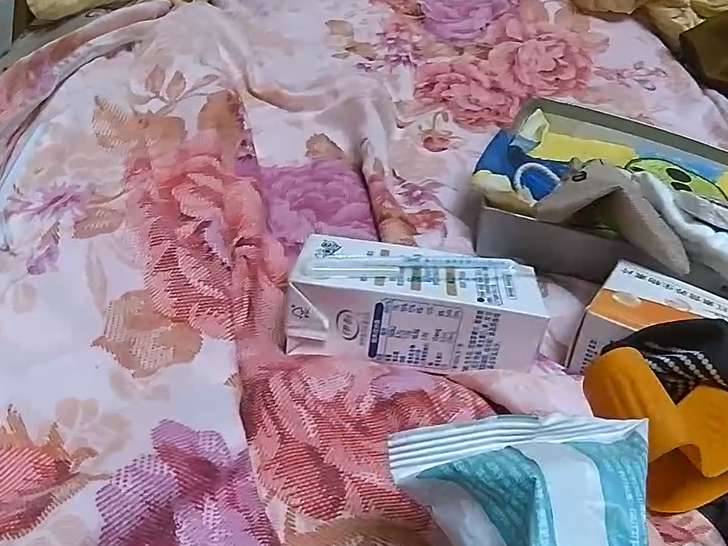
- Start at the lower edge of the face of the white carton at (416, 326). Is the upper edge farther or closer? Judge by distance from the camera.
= Closer.
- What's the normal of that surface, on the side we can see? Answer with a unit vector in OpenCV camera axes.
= [-0.11, 0.37, -0.92]
